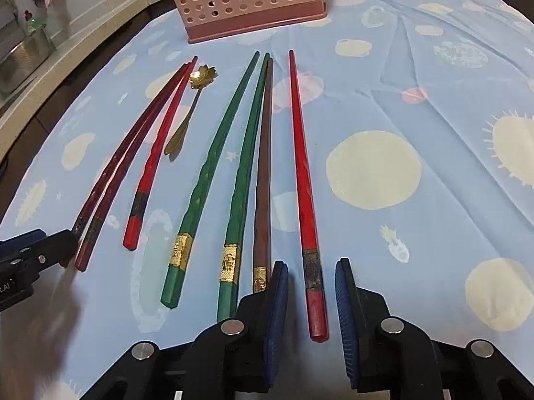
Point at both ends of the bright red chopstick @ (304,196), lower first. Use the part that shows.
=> (320,342) and (290,50)
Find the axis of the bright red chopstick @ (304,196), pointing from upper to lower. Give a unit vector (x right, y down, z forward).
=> (0.01, 0.81, -0.59)
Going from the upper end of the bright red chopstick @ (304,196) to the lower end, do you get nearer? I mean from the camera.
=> yes
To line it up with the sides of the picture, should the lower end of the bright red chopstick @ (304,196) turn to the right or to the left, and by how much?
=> turn it left by 6 degrees
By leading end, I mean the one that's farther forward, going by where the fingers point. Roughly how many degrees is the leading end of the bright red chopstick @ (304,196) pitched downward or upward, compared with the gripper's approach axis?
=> up by 39 degrees
